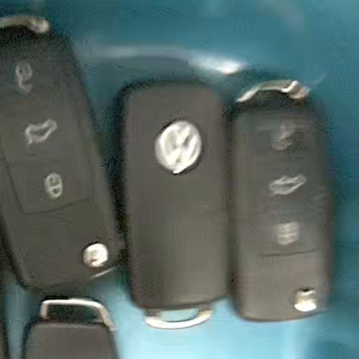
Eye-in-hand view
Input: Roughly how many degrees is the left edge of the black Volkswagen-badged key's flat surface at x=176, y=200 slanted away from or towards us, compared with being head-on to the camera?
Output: 18 degrees towards us.
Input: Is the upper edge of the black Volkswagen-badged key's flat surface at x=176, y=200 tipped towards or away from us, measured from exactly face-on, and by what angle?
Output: 1 degree away from us.
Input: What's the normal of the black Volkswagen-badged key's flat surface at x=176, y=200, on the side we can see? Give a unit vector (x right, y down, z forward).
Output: x=0.31, y=-0.05, z=-0.95
